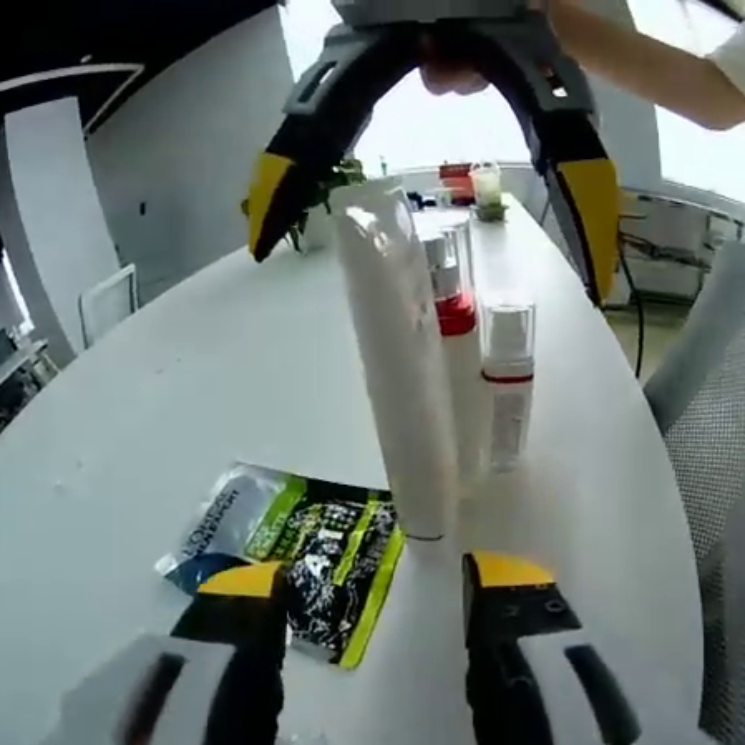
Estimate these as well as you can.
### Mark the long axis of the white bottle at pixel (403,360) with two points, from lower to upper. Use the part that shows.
(431,539) and (368,182)

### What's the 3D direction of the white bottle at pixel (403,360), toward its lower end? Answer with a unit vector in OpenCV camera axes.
[0.20, 0.82, 0.53]

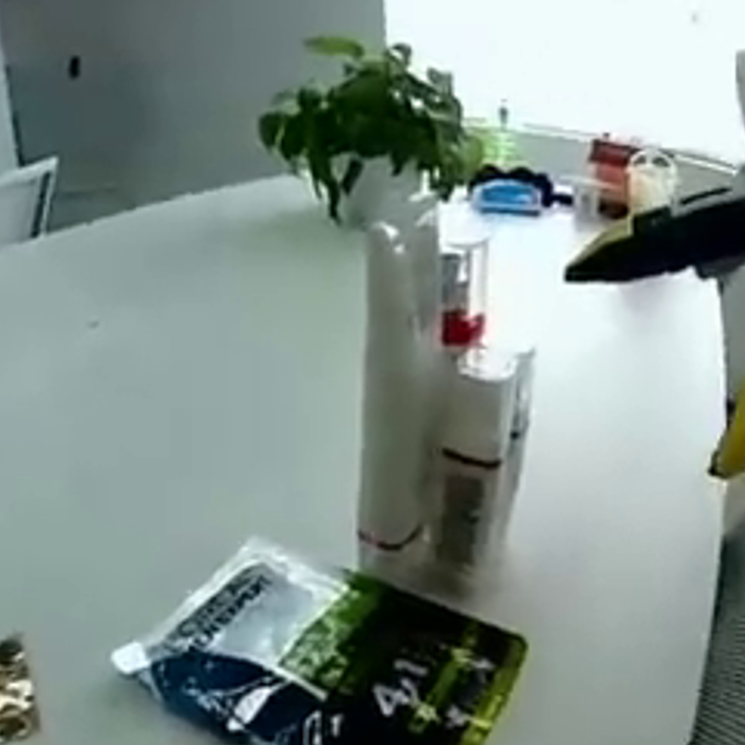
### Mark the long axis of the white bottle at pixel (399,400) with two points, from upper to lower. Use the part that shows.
(405,225) and (383,576)

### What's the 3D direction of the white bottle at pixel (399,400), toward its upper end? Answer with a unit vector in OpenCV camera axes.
[0.04, -0.91, -0.41]

